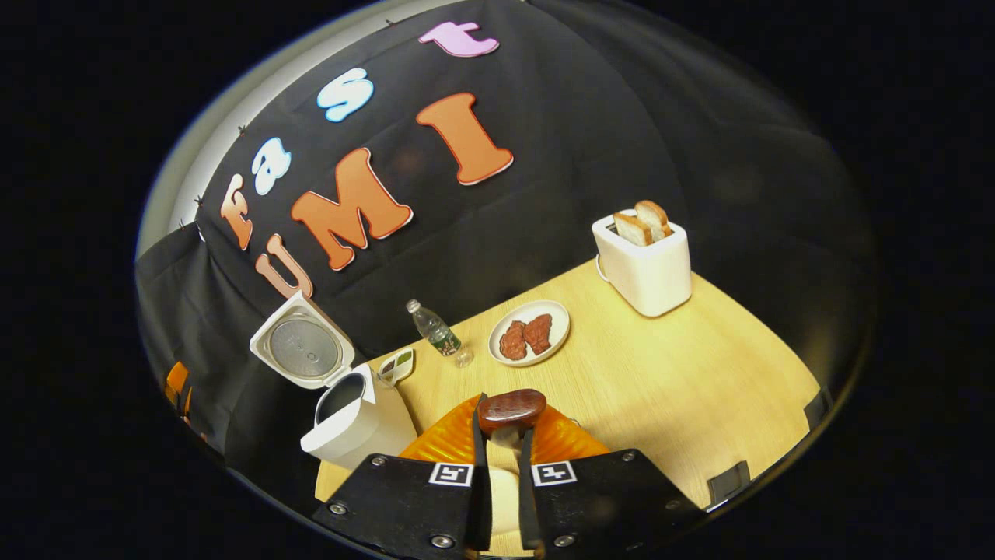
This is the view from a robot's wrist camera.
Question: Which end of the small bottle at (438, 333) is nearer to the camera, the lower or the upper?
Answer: Upper.

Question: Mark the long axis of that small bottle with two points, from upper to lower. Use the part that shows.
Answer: (408, 301) and (469, 363)

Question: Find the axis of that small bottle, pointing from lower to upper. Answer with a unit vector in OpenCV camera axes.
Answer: (-0.53, -0.79, -0.32)

